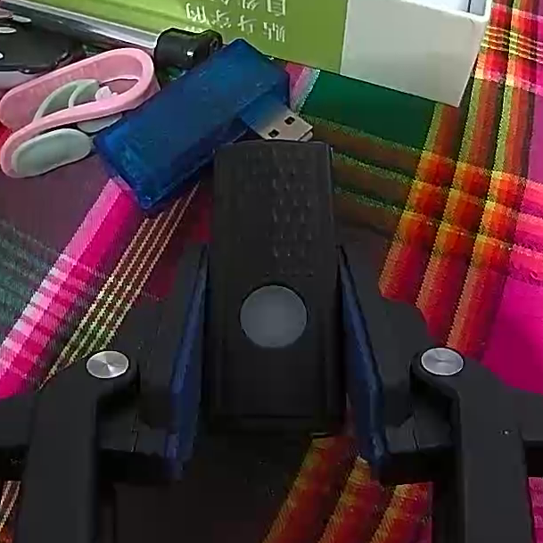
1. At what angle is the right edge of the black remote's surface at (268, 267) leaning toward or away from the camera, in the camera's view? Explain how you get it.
Normal (right, down, forward): x=-0.05, y=-0.36, z=-0.93
Result: 3° toward the camera
